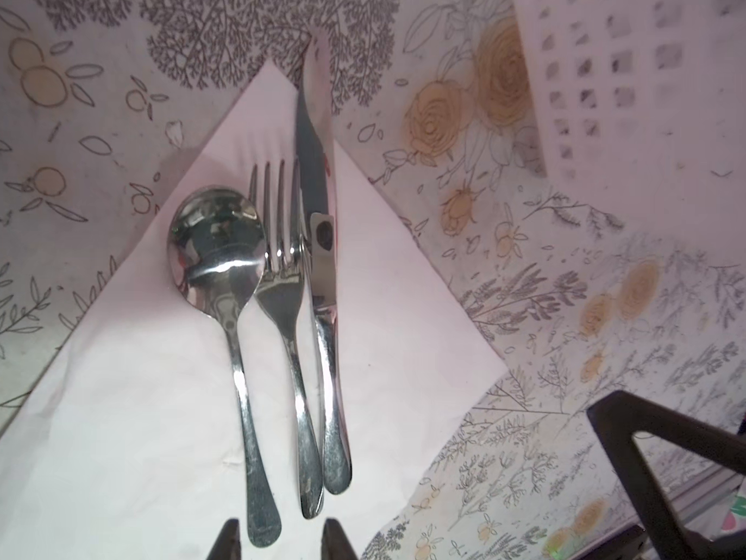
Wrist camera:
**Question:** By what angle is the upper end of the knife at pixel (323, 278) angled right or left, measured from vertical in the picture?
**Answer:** left by 4°

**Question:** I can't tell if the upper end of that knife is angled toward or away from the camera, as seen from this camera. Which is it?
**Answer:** toward

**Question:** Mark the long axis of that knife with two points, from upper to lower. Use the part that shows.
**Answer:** (305, 31) and (337, 493)

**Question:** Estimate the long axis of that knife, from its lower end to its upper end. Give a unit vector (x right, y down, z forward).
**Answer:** x=-0.03, y=-0.96, z=-0.28

